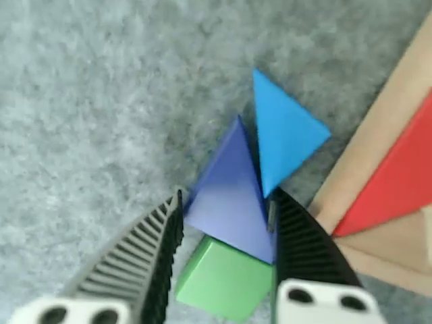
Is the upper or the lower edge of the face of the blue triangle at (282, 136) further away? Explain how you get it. Normal (right, down, forward): (-0.03, 0.36, -0.93)
Result: the lower edge
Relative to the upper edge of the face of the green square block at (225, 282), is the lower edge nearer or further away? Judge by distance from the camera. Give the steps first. Normal (right, down, forward): (0.03, 0.37, -0.93)
Result: further away
